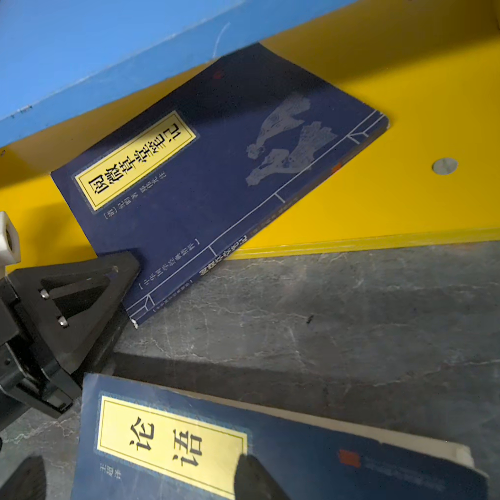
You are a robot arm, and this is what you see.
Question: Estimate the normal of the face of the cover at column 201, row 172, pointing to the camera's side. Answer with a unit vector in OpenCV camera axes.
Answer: (-0.15, -0.43, -0.89)

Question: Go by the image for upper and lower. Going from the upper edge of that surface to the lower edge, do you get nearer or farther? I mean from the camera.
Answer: nearer

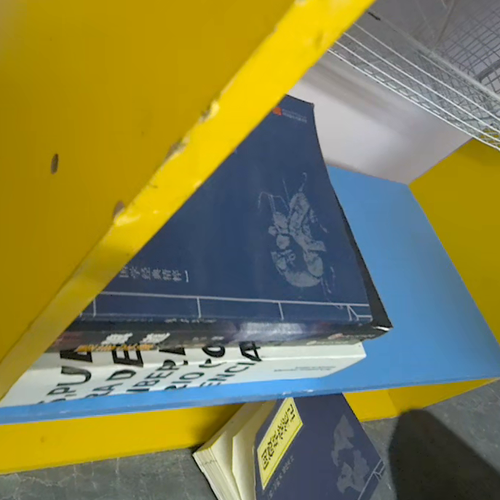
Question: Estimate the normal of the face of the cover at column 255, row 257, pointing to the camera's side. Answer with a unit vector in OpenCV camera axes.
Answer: (0.63, -0.34, -0.70)

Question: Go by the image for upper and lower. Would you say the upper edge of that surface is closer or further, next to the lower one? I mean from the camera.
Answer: further

